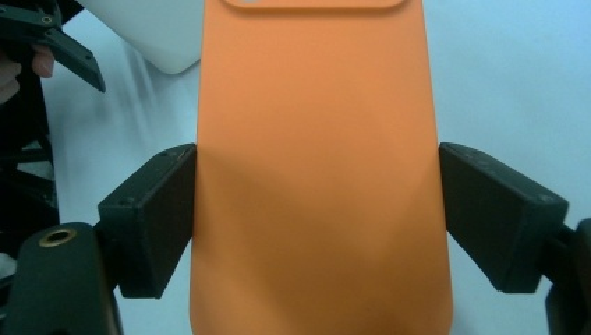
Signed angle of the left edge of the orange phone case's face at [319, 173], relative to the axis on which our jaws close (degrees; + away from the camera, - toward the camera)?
0

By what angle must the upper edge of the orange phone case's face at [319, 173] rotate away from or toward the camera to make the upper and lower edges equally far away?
Turn it 7 degrees toward the camera

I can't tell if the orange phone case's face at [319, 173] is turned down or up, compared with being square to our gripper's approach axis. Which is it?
Up

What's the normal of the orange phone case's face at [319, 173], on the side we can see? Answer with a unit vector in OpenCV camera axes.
(0.01, -0.15, -0.99)

